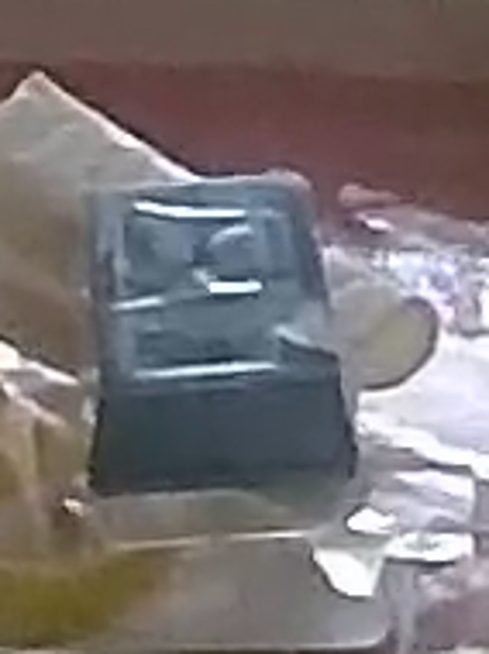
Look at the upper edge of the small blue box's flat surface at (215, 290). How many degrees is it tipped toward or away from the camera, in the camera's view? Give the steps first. Normal (right, down, forward): [-0.02, -0.77, -0.64]
Result: 51° away from the camera
